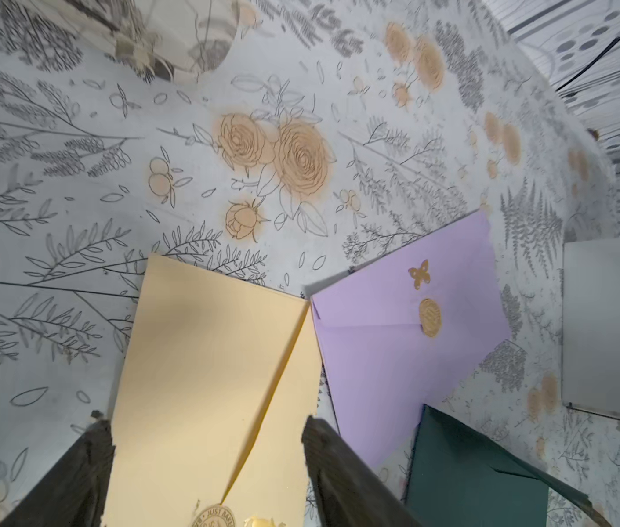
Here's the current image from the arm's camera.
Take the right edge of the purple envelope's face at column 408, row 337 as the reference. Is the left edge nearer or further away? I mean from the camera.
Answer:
nearer
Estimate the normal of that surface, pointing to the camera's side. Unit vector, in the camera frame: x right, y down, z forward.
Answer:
x=0.72, y=-0.06, z=-0.69
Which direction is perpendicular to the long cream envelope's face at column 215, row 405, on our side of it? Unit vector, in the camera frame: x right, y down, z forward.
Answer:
x=0.72, y=-0.07, z=-0.69
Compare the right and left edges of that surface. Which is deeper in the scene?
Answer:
the right edge
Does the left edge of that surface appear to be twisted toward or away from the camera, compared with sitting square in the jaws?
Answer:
toward the camera
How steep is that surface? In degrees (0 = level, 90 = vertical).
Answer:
0 degrees
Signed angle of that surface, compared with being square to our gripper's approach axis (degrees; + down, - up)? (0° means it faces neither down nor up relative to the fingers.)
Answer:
-31
